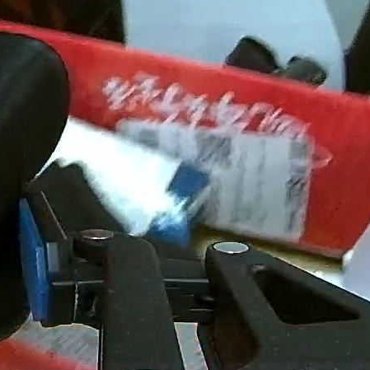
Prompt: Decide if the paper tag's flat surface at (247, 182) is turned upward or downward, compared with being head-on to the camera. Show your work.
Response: Normal (right, down, forward): x=-0.26, y=0.52, z=-0.81
Result: Down.

